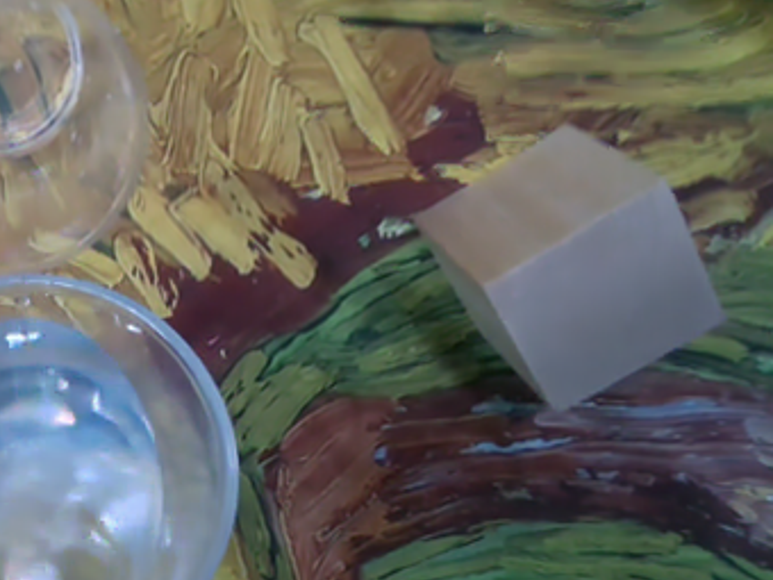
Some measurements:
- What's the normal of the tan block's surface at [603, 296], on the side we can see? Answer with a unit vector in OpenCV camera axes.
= [0.33, 0.43, -0.84]
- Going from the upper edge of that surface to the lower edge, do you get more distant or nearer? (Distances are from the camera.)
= More distant.
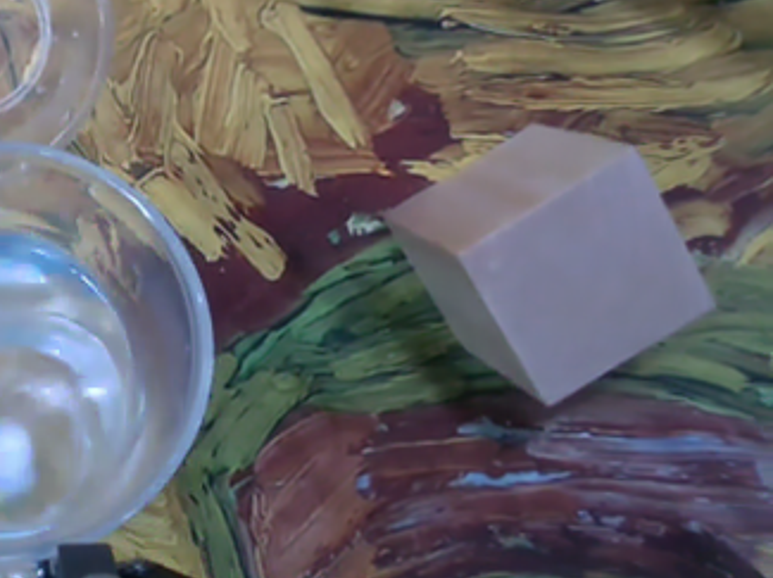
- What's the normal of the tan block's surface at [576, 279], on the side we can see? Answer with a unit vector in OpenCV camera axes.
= [0.35, 0.25, -0.90]
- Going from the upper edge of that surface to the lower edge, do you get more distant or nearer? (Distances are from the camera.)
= More distant.
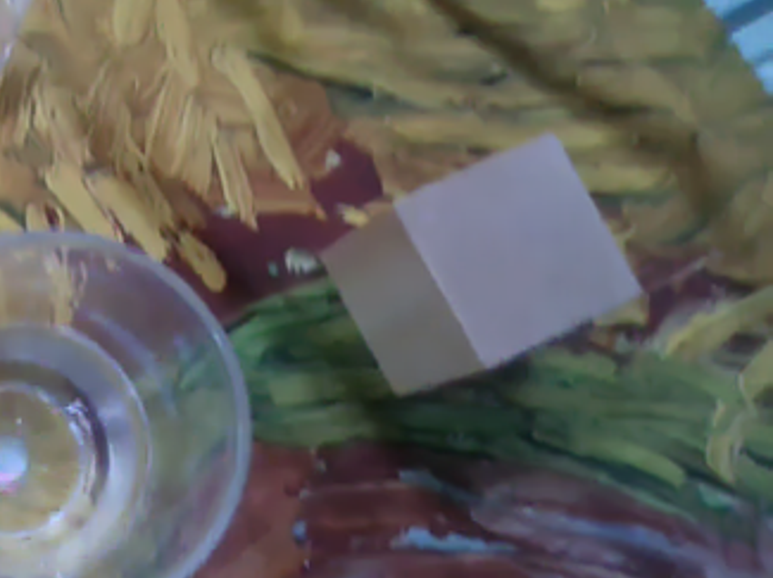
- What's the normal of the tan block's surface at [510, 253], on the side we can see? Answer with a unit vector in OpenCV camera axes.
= [0.41, -0.24, -0.88]
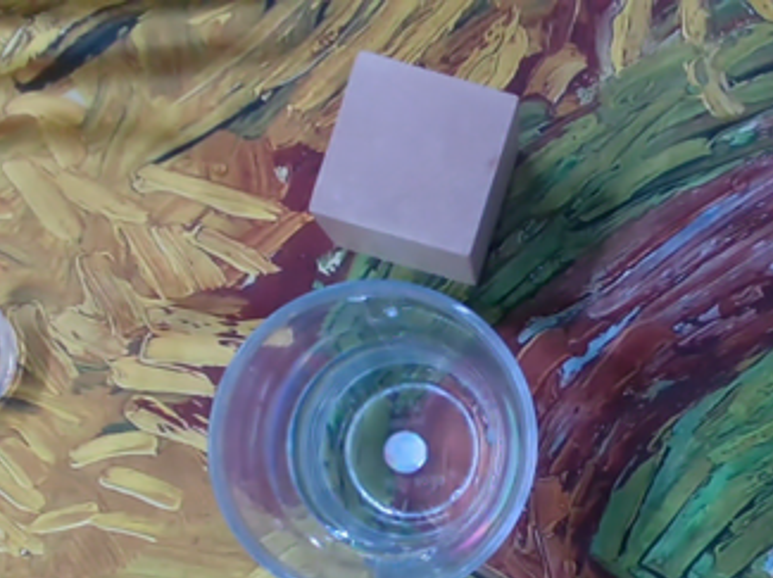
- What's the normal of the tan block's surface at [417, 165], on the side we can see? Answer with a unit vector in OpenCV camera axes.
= [-0.12, -0.17, -0.98]
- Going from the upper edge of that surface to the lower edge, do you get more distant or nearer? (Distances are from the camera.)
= Nearer.
